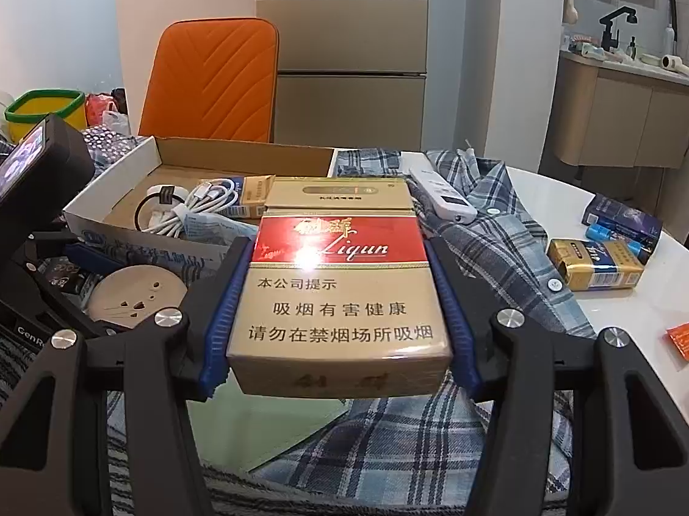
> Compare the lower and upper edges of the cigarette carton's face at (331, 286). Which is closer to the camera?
Lower.
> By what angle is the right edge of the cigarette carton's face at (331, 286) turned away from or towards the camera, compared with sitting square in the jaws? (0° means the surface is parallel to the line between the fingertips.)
1 degree away.
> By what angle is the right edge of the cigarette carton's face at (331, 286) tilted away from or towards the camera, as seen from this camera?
0 degrees.
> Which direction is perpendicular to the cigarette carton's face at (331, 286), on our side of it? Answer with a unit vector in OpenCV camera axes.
(0.02, -0.72, -0.70)
